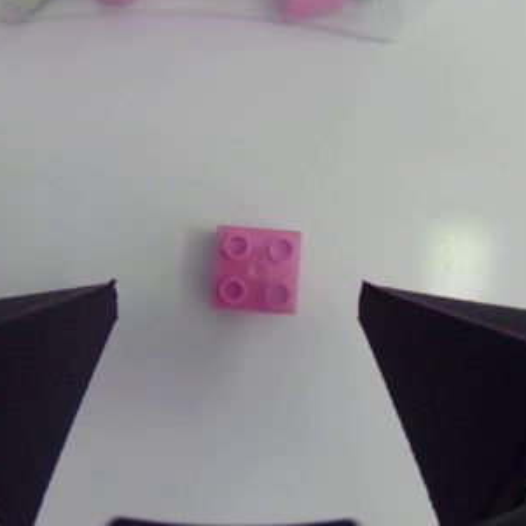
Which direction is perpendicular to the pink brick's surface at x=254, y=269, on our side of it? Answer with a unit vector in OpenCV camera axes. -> [0.07, 0.02, -1.00]
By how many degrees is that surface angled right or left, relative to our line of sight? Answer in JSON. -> {"direction": "right", "degrees": 3}
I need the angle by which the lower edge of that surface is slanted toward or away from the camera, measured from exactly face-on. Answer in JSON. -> {"direction": "away", "degrees": 2}
